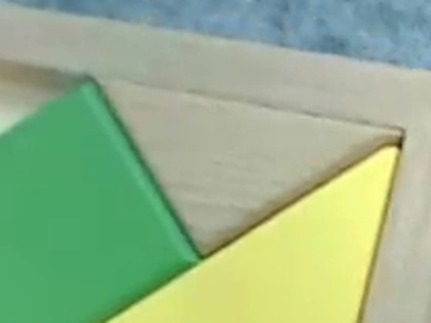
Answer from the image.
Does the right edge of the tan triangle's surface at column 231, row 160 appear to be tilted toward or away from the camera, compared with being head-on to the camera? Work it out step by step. Normal (right, down, forward): x=-0.37, y=-0.38, z=-0.85
Result: toward the camera
